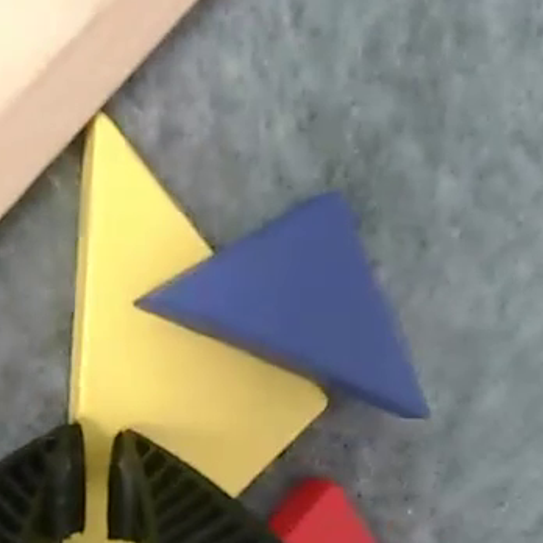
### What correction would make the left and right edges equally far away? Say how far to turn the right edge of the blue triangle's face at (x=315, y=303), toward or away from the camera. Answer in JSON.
{"turn": "toward", "degrees": 35}

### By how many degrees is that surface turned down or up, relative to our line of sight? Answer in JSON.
{"direction": "up", "degrees": 6}

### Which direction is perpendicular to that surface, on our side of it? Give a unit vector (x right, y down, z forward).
(0.53, -0.13, -0.84)

